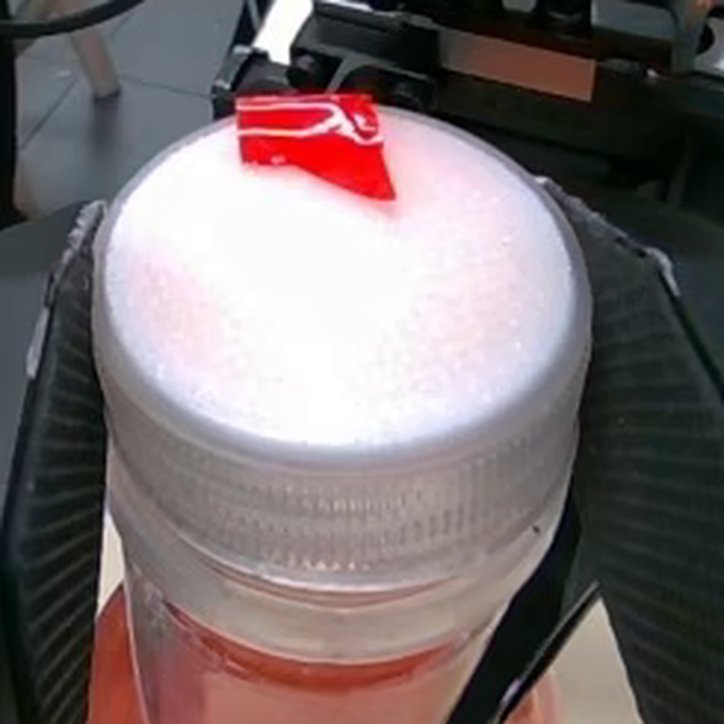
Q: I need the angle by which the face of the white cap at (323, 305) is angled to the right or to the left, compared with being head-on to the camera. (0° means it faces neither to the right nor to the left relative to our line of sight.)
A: 2 degrees right
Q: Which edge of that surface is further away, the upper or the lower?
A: Upper
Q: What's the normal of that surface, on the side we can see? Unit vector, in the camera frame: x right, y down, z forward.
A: (0.05, -0.60, -0.80)
